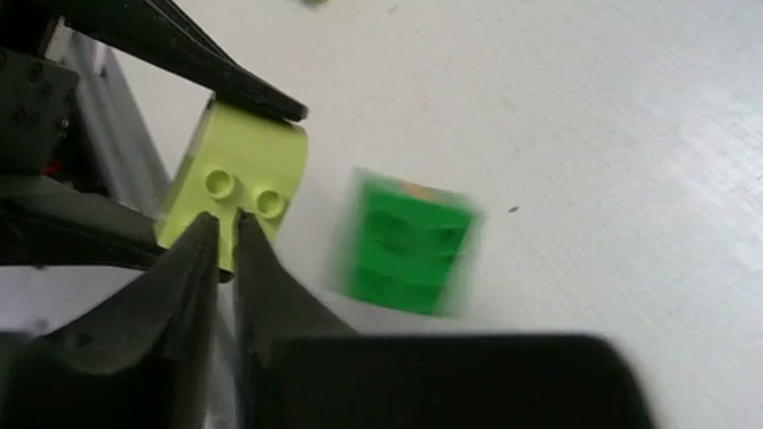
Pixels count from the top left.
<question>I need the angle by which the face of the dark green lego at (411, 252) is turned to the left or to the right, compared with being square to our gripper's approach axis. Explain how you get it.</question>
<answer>Normal (right, down, forward): x=0.14, y=0.37, z=-0.92
Fingers: x=-0.11, y=-0.83, z=0.55
Result: 3 degrees left</answer>
